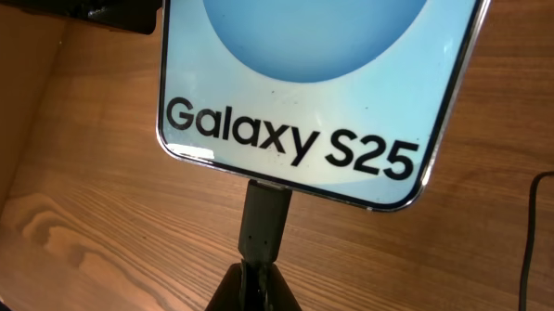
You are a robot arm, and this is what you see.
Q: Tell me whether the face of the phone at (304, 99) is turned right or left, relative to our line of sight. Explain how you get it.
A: Normal (right, down, forward): (-0.27, 0.14, -0.95)
Result: Left
